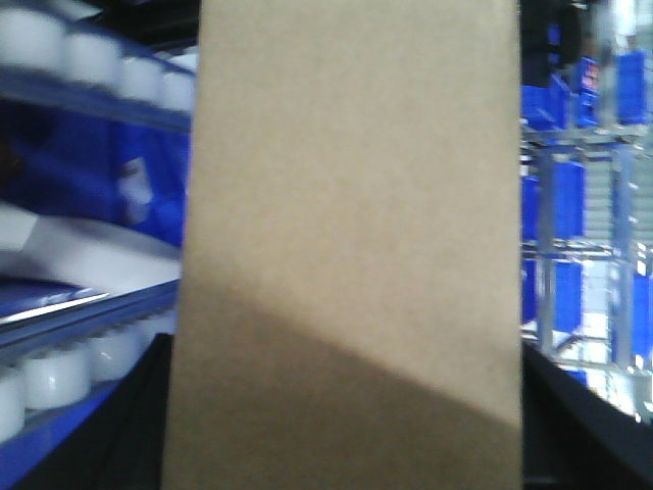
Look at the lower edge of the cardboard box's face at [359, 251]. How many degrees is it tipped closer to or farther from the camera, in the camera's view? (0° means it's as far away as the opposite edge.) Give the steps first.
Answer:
Normal (right, down, forward): x=-0.03, y=-0.11, z=-0.99
Result: closer to the camera by 5°
